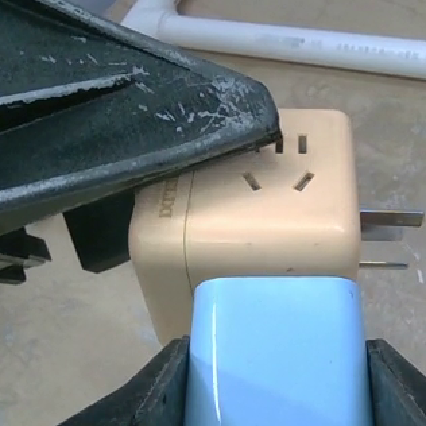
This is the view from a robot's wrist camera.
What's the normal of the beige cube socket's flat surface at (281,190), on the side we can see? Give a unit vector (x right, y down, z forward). x=-0.08, y=-0.64, z=-0.77
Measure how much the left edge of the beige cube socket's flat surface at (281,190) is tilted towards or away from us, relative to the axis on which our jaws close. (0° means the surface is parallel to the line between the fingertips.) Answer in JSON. {"direction": "towards", "degrees": 1}
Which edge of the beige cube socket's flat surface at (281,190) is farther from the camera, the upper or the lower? The upper edge
